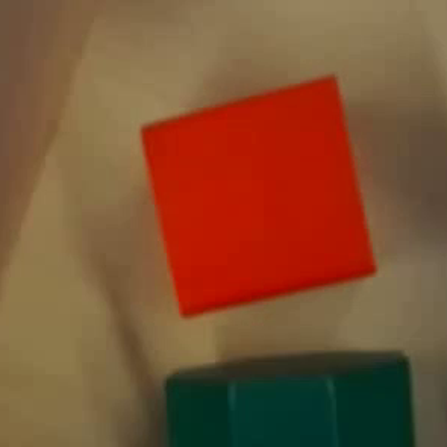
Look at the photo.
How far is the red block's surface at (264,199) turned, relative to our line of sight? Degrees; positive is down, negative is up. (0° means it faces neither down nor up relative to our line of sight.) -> -6
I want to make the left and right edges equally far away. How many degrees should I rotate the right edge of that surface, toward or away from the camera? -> turn it away from the camera by 2°
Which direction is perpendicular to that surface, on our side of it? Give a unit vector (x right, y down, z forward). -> [-0.07, -0.09, -0.99]
